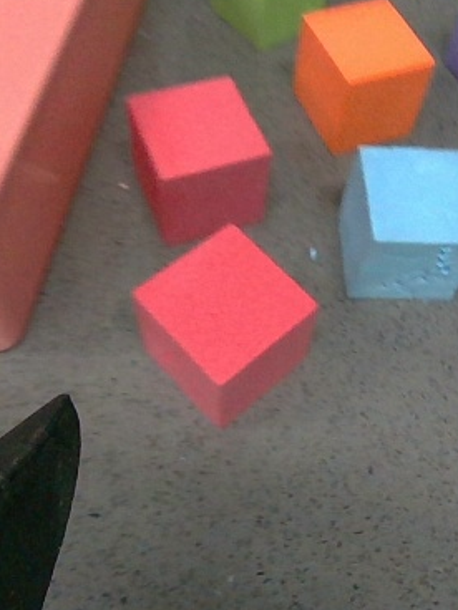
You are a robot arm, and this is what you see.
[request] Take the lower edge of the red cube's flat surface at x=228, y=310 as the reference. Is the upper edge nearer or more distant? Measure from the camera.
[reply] More distant.
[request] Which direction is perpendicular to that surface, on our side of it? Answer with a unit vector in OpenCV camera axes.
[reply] (0.04, -0.49, -0.87)
